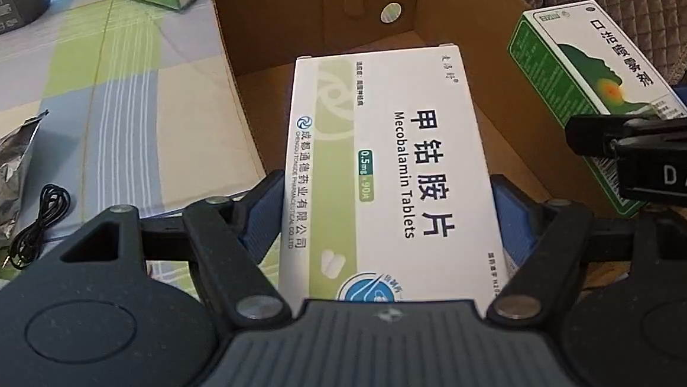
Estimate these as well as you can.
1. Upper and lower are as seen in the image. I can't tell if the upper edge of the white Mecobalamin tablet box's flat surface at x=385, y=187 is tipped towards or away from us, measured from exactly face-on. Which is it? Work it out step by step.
Normal (right, down, forward): (-0.13, -0.46, -0.88)
Result: Away from us.
